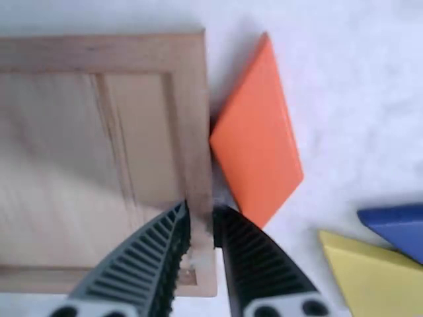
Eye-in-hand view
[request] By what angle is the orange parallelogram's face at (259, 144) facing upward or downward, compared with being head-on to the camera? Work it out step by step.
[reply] Normal (right, down, forward): [0.03, 0.59, -0.81]
Result: downward by 34 degrees
